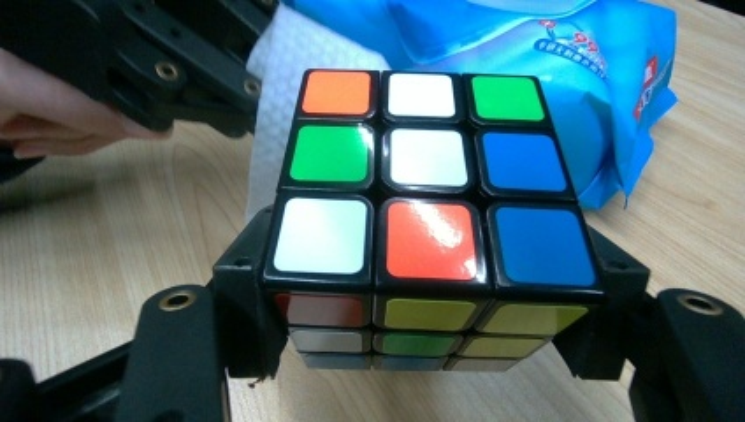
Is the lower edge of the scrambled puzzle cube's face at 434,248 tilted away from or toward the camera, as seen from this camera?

Toward the camera.

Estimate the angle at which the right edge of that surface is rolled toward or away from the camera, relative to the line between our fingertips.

0 degrees.

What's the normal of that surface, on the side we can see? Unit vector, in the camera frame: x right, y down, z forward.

(0.01, -0.56, -0.83)

